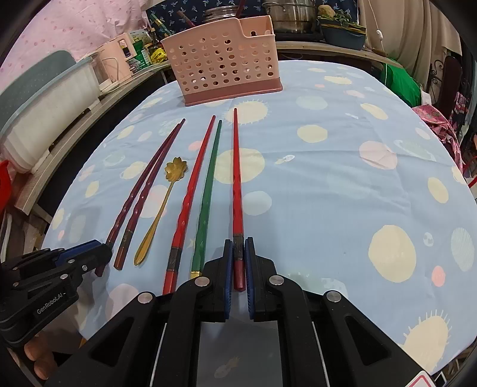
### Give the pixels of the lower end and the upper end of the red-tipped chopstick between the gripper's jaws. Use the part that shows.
(239, 291) and (235, 108)

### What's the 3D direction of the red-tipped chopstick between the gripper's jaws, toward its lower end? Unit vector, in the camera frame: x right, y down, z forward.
x=0.02, y=0.76, z=-0.64

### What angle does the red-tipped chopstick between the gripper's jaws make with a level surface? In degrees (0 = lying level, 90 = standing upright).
2 deg

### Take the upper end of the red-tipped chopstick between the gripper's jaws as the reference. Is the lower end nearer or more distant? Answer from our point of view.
nearer

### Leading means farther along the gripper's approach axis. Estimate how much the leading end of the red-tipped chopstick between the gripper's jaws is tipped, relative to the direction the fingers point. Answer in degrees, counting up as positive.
37

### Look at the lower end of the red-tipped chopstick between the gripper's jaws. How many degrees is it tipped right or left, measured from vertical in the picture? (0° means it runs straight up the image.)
right by 1 deg

